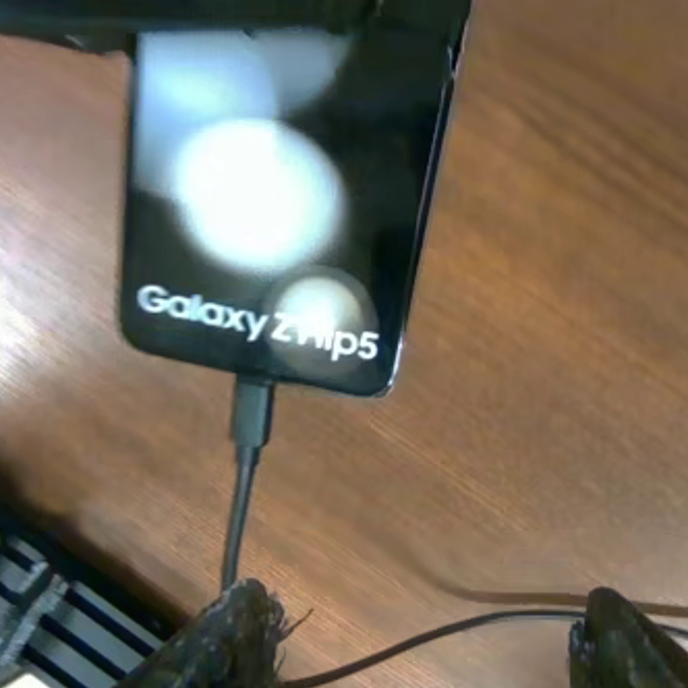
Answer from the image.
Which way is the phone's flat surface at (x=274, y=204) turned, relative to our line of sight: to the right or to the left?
left
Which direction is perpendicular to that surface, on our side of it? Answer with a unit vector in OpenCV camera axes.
(-0.16, 0.27, -0.95)
